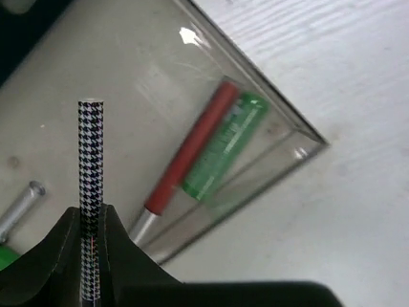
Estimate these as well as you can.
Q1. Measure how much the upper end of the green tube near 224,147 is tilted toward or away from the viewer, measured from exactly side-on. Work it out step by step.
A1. Ends: upper 258,95; lower 192,197
Axis, lower to upper (right, down, forward): (0.51, -0.84, -0.21)
Result: 10° toward

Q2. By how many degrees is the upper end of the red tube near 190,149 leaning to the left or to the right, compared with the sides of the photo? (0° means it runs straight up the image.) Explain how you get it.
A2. Ends: upper 233,84; lower 149,211
Result: 33° right

